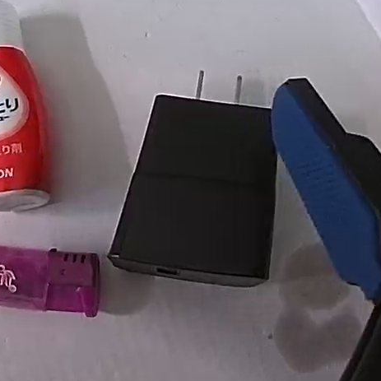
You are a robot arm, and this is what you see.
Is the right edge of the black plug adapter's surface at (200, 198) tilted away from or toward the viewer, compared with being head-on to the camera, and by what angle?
5° away
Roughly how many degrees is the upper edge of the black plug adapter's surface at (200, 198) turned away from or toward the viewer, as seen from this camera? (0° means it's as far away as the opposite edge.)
14° away
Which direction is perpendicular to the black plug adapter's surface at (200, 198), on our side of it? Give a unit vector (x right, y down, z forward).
(0.07, -0.26, -0.96)
